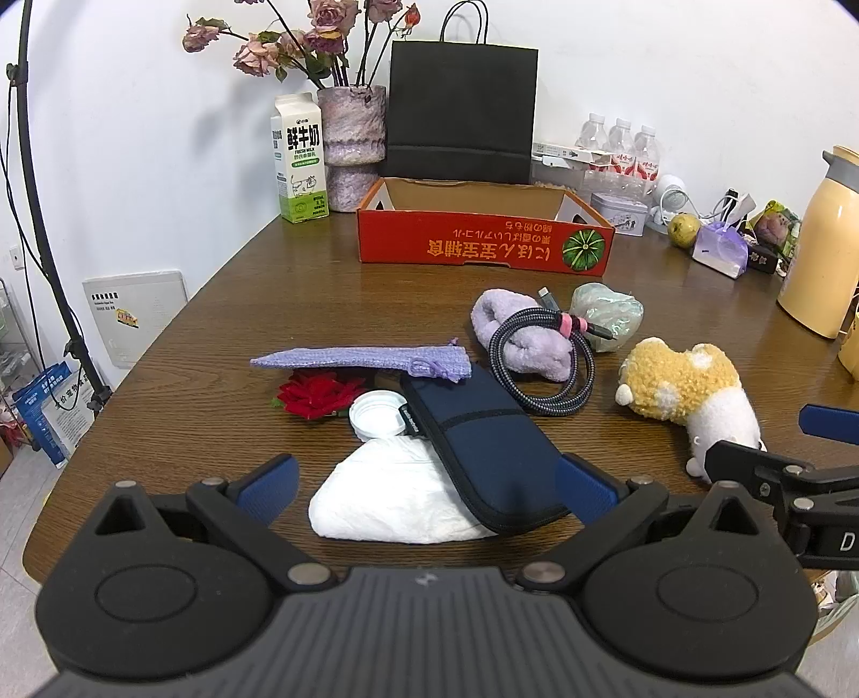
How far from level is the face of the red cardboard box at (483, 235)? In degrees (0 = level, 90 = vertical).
88°.

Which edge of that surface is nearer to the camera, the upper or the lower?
Upper.

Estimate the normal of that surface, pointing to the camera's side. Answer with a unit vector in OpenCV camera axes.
(-0.03, 0.59, -0.80)

